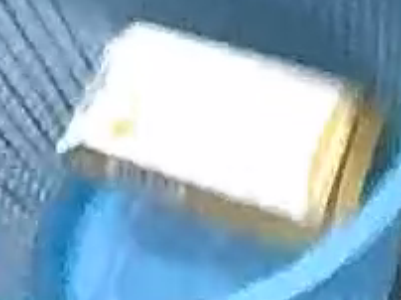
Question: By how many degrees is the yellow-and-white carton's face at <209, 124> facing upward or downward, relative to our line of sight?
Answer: Upward by 31°.

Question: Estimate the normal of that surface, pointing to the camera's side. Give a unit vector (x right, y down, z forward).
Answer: (-0.09, -0.49, -0.86)

